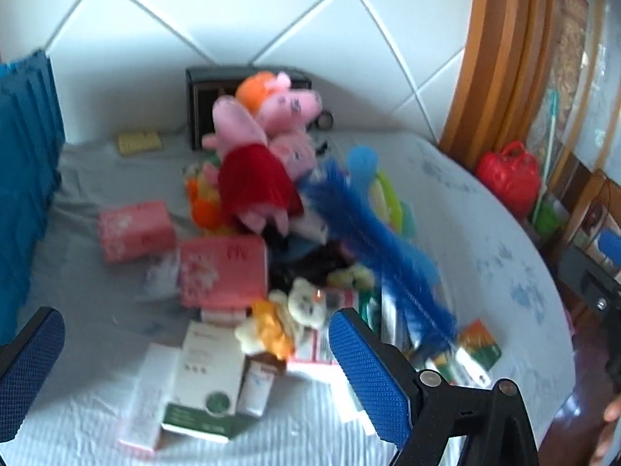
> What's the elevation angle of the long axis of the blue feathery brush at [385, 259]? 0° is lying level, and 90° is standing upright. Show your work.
Ends: upper [312, 175]; lower [449, 348]
Axis, lower to upper (right, down, forward): [-0.65, -0.75, 0.10]
Up: [0.21, -0.70, -0.68]
Result: 19 degrees
